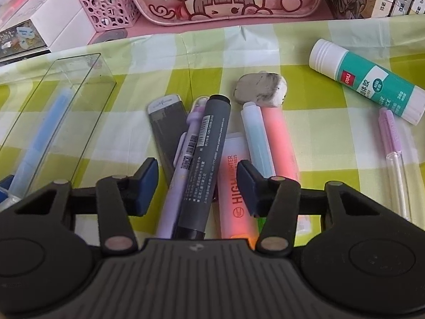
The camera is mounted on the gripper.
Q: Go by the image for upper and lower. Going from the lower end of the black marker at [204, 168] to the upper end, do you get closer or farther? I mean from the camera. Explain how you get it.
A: Ends: upper [220, 95]; lower [187, 241]
Axis, lower to upper (right, down, forward): (0.21, -0.94, 0.26)
Result: Farther.
